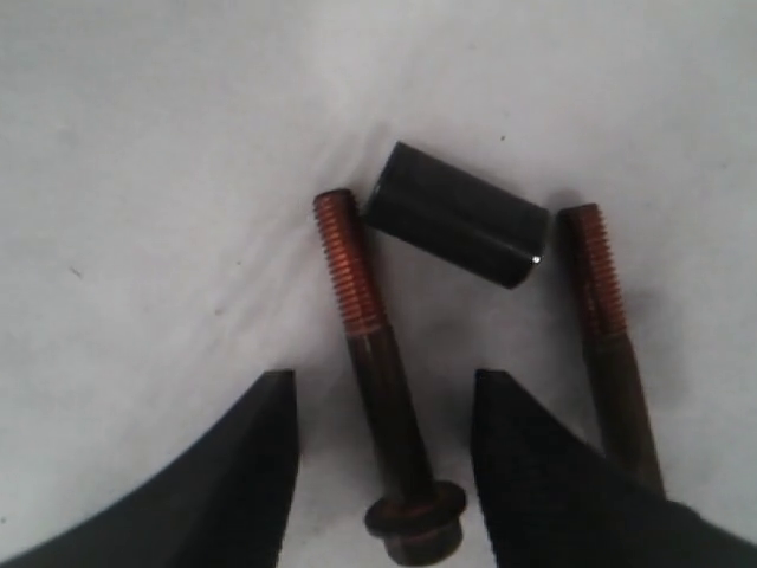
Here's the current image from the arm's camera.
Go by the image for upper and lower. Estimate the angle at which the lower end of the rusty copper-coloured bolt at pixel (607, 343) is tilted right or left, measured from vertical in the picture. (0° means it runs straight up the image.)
12° right
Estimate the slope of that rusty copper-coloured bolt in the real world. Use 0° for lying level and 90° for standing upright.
3°
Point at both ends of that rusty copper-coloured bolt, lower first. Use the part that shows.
(639, 494) and (578, 206)
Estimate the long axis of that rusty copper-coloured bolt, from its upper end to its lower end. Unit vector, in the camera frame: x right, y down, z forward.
(0.20, 0.98, 0.04)
